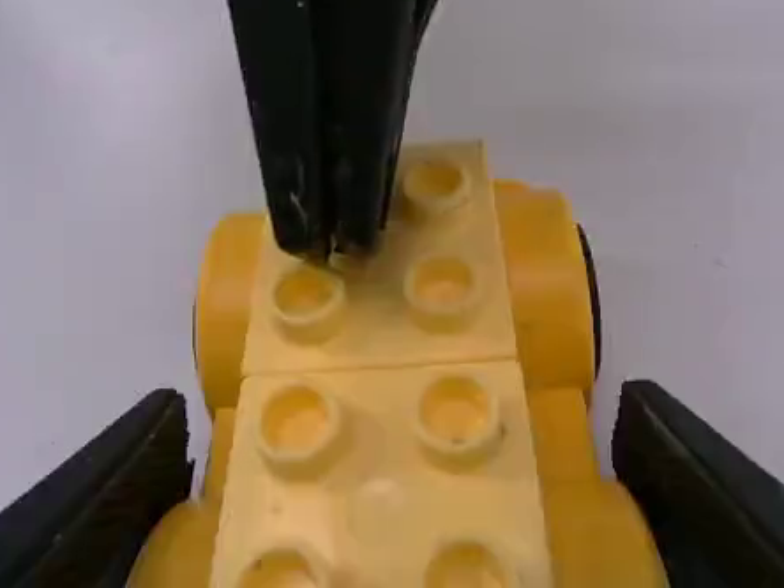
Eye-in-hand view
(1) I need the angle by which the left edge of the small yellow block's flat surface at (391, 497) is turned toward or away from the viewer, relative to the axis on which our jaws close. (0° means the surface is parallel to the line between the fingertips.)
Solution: away by 2°
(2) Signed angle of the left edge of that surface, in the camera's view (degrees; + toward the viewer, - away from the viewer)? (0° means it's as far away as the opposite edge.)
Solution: -4
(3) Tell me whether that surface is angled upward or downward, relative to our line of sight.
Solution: up
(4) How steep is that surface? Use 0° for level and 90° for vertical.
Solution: 4°
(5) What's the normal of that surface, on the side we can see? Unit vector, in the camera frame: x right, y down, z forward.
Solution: (-0.07, -0.54, -0.84)
